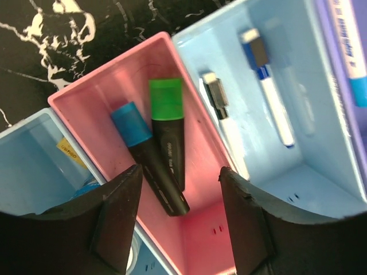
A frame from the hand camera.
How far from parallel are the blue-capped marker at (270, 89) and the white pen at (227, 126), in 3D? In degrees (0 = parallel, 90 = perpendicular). 6 degrees.
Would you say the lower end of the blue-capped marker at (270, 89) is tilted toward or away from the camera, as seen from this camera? Away.
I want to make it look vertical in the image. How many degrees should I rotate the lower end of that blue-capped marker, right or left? Turn it left by 21 degrees.
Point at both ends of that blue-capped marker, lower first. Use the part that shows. (291, 146) and (247, 31)
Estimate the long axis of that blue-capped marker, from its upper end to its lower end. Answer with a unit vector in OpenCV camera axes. x=0.49, y=0.79, z=0.37
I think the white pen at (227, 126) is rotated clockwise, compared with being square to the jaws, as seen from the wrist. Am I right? No.
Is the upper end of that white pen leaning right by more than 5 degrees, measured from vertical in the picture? No.
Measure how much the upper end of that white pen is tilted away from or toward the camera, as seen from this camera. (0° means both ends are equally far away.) Toward by 26 degrees.
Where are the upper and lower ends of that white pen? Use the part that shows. (208, 72) and (247, 180)
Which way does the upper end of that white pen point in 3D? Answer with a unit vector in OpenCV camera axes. x=-0.39, y=-0.84, z=-0.39
